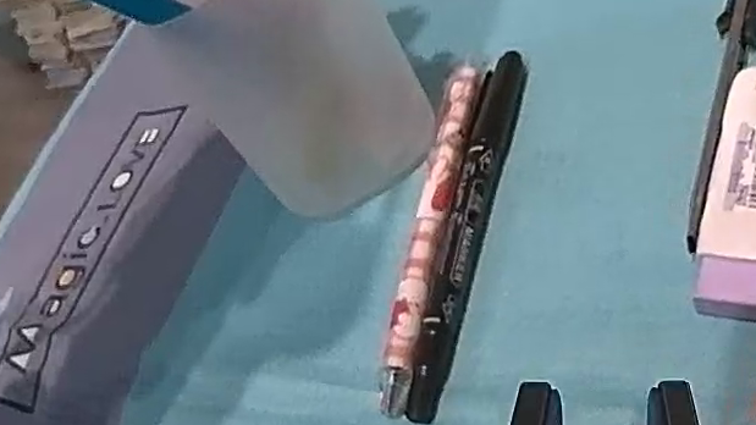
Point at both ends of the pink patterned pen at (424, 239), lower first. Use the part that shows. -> (386, 415) and (468, 64)
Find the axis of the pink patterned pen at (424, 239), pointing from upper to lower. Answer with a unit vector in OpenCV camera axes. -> x=-0.23, y=0.81, z=-0.54
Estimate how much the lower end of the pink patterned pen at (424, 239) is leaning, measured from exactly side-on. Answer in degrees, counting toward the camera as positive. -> 34
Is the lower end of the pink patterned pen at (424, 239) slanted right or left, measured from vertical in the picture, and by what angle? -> Left by 13°.
